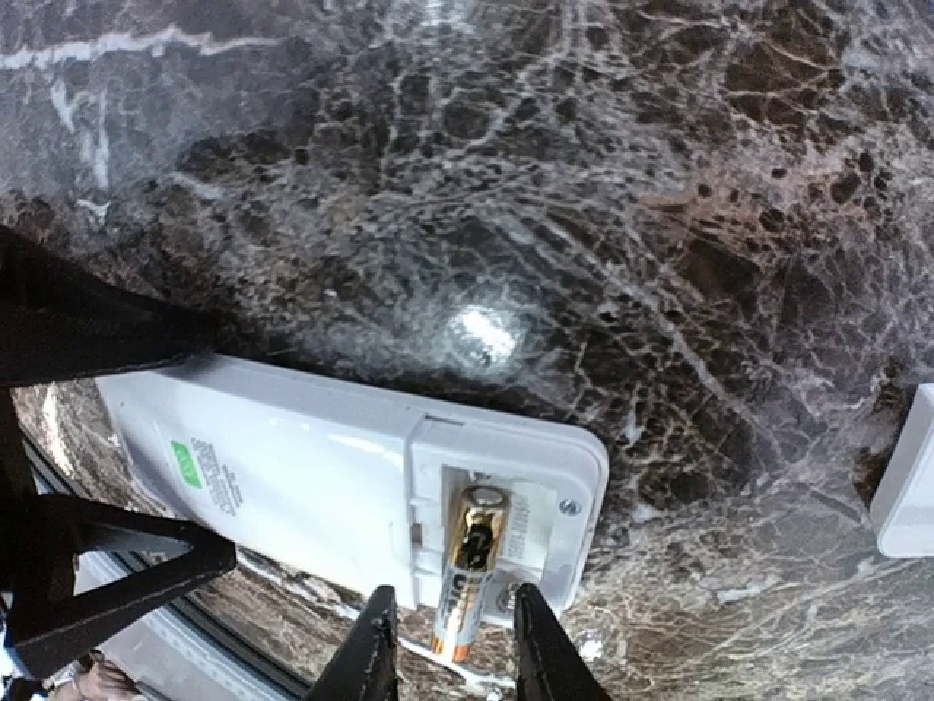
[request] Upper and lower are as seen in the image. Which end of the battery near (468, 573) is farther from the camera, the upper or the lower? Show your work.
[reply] Ends: lower (446, 660); upper (489, 486)
Axis, upper to lower (right, down, forward): x=-0.17, y=0.96, z=0.21
Result: lower
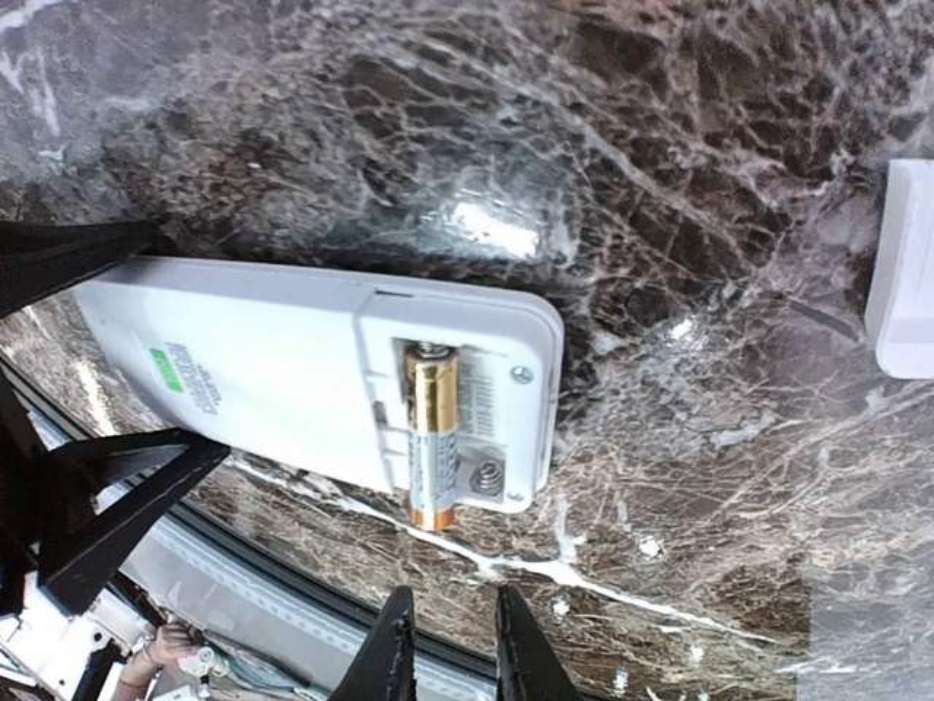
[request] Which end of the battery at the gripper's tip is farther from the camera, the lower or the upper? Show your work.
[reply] Ends: lower (432, 529); upper (433, 343)
Axis, upper to lower (right, down, forward): x=-0.04, y=0.86, z=0.50
Result: lower
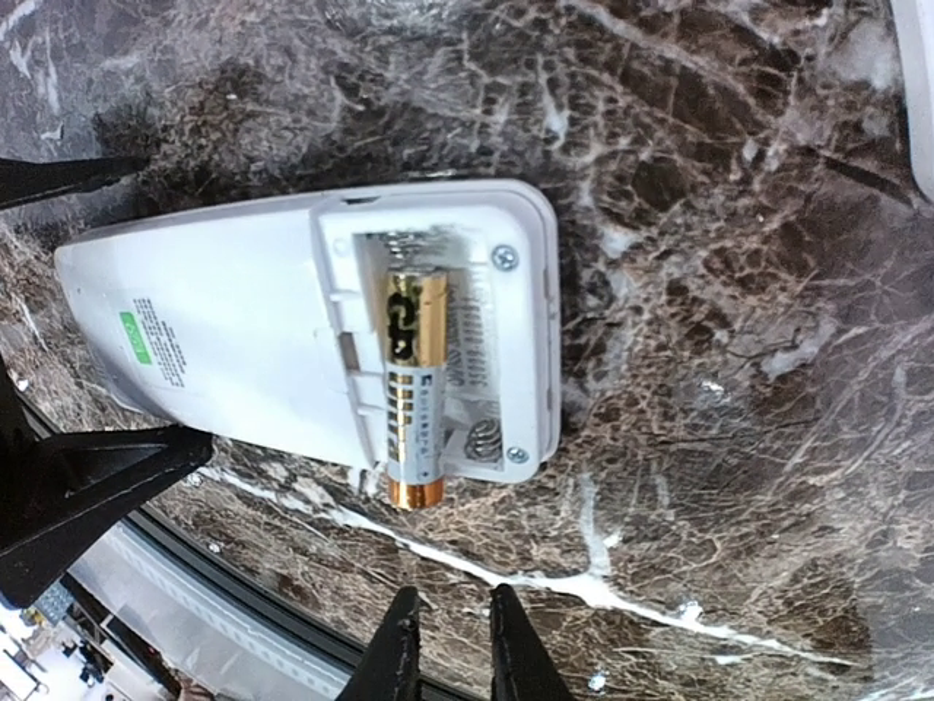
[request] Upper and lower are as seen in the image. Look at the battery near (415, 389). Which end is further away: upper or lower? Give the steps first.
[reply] Ends: upper (419, 268); lower (413, 509)
Axis, lower to upper (right, down, forward): x=0.05, y=-0.96, z=-0.27
Result: lower
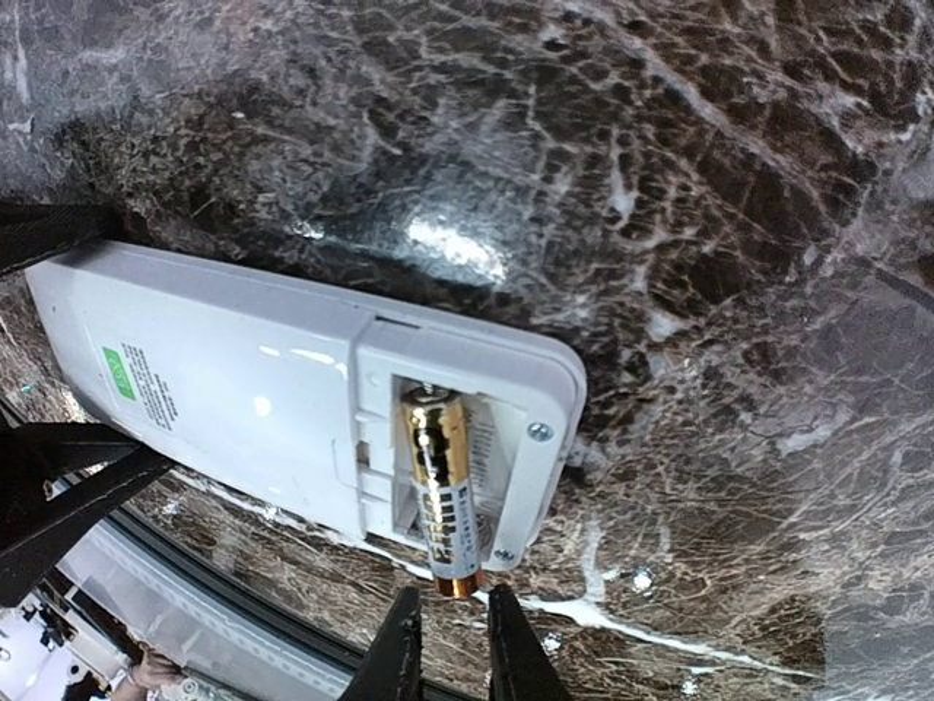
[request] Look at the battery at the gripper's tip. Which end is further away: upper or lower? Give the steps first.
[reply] Ends: upper (432, 384); lower (457, 597)
Axis, lower to upper (right, down, forward): x=-0.07, y=-0.93, z=-0.36
Result: lower
